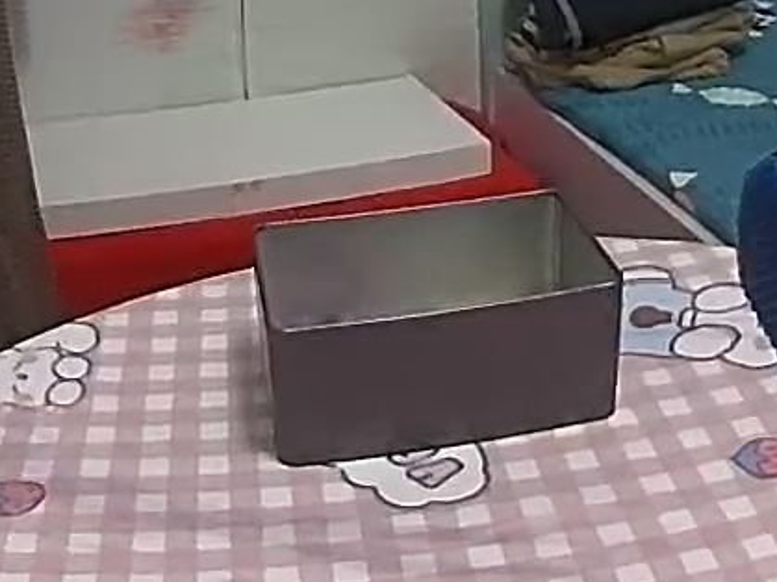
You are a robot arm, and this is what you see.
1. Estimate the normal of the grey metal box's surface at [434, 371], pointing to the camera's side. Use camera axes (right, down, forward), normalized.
x=0.17, y=0.49, z=-0.85
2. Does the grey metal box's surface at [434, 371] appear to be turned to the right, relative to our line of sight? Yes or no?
Yes.
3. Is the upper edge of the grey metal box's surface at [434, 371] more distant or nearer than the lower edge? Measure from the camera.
Nearer.
